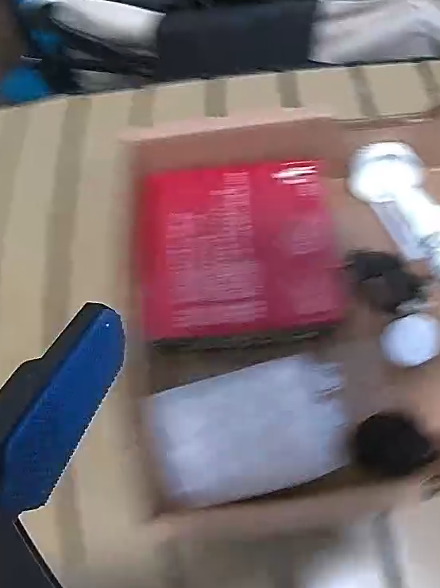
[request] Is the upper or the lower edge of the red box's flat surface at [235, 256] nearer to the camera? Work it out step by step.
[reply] Normal (right, down, forward): (-0.13, -0.32, -0.94)
Result: lower
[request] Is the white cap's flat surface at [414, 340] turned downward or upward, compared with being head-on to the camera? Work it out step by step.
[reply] Normal (right, down, forward): (-0.06, -0.26, -0.96)
Result: up
